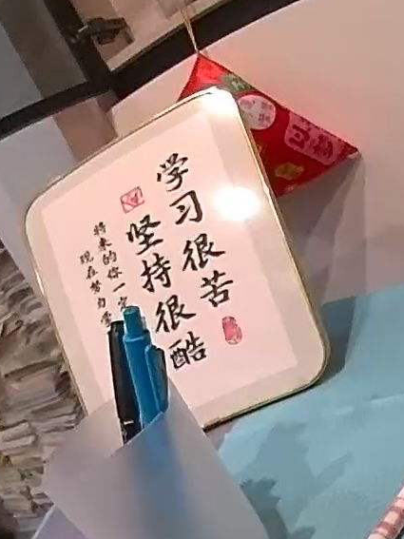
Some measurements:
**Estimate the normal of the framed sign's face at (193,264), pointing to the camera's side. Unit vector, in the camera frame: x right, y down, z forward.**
(-0.40, -0.10, -0.91)

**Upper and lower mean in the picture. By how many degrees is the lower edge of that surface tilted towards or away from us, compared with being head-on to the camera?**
towards by 7°

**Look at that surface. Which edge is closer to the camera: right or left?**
right

